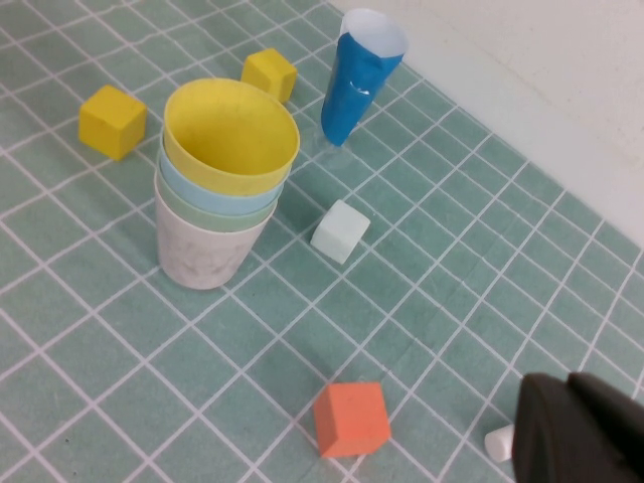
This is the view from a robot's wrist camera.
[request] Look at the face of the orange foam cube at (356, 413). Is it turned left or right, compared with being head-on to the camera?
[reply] right
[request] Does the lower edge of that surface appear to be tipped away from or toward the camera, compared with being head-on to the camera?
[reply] toward
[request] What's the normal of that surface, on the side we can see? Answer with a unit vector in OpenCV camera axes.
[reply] x=0.33, y=-0.53, z=-0.78
